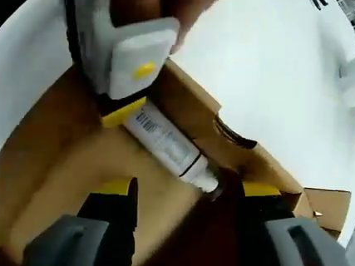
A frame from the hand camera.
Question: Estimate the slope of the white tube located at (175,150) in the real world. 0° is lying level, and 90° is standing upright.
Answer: 4°.

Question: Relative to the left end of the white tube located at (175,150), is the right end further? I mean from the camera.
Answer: Yes.

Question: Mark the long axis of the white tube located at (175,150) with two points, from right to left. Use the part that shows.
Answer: (215,189) and (136,110)

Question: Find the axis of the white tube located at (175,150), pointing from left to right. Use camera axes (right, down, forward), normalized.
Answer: x=0.67, y=0.70, z=0.24

